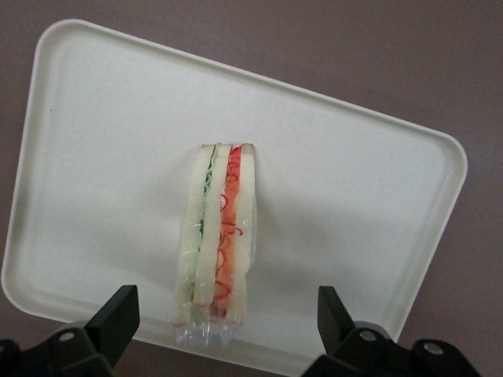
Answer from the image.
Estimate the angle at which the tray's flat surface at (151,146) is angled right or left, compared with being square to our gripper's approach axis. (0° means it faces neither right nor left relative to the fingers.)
right by 1 deg
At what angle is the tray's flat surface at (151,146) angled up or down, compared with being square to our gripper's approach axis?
down by 1 deg
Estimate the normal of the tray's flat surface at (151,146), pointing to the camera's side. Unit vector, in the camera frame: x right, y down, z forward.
(0.01, 0.16, -0.99)
